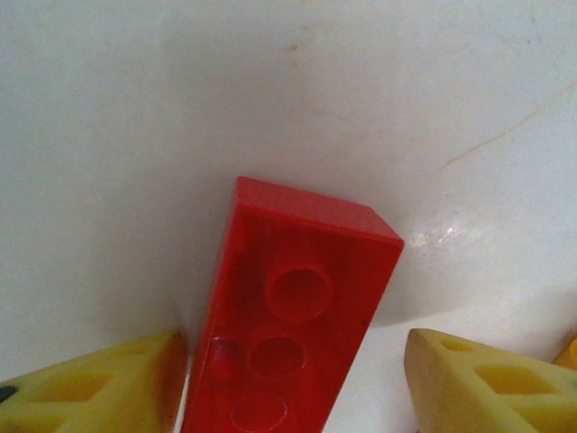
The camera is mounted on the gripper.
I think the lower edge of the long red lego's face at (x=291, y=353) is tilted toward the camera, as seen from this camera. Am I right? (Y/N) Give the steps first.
Normal (right, down, forward): (0.09, 0.37, -0.92)
Result: N
